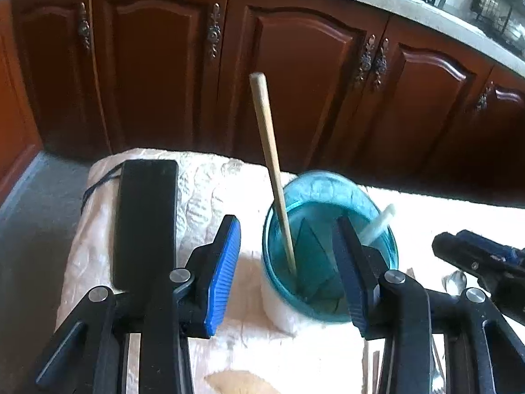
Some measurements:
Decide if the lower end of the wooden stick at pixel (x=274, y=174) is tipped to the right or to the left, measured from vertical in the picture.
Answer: Right.
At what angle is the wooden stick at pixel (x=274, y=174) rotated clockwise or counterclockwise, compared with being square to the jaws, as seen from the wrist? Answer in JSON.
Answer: {"direction": "CCW", "degrees": 9}
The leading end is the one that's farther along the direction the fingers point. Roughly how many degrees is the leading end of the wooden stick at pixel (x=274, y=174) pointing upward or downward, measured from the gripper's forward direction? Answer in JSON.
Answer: {"direction": "down", "degrees": 73}
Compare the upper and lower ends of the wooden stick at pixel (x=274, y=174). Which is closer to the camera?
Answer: Upper.
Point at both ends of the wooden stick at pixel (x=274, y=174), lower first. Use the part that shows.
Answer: (x=294, y=276) and (x=256, y=72)
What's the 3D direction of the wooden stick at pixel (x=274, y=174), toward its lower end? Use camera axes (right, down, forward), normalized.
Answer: x=0.18, y=0.75, z=0.63
